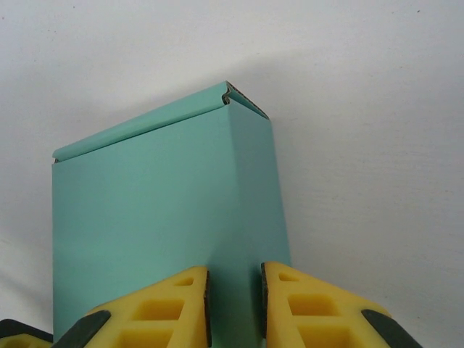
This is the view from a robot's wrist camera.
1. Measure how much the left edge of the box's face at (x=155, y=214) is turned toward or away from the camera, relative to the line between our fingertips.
away from the camera by 32 deg
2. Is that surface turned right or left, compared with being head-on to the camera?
left
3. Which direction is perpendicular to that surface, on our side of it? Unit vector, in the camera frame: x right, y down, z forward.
[-0.54, -0.06, -0.84]
